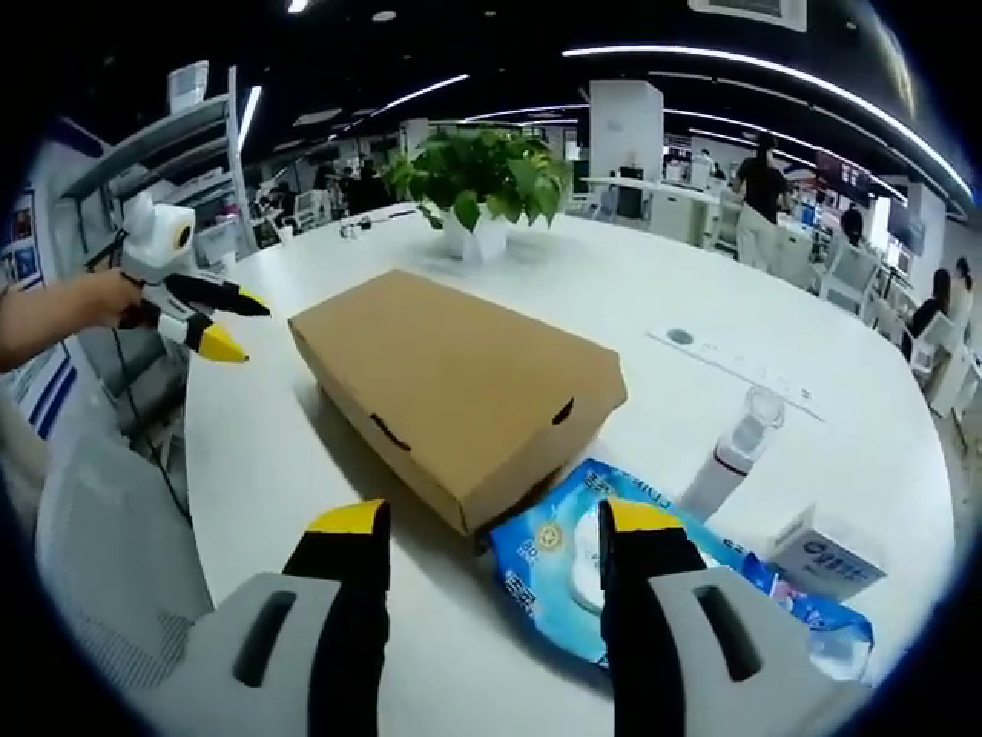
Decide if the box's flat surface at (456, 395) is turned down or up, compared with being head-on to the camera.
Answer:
Up.
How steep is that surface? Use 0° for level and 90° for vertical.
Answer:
1 degree.
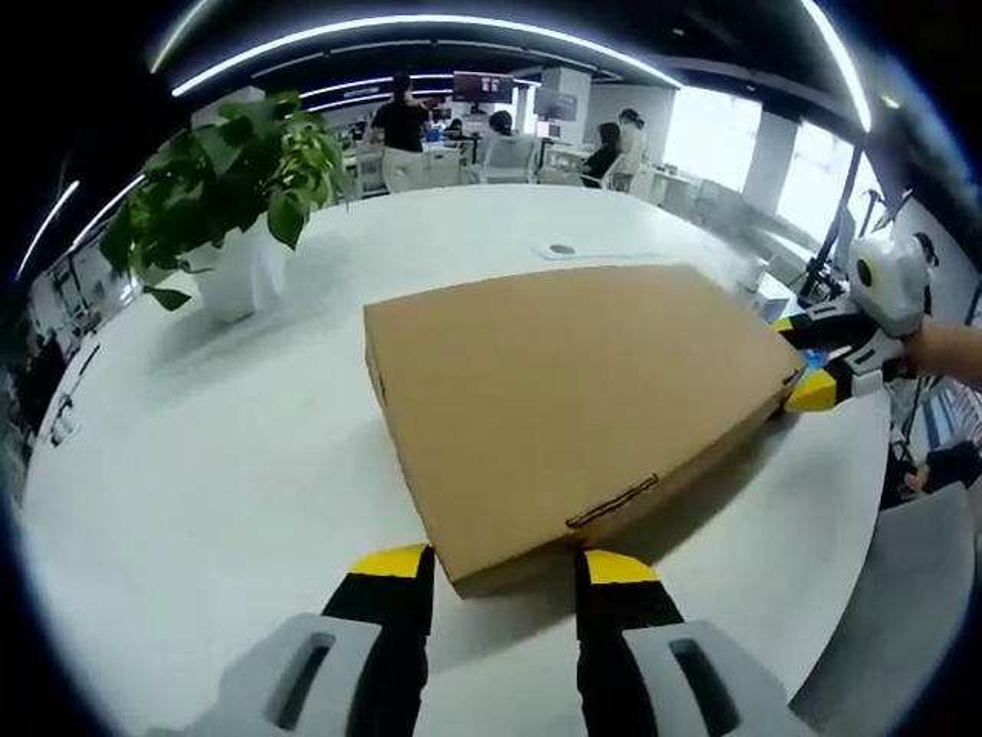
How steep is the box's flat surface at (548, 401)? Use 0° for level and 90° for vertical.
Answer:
2 degrees.
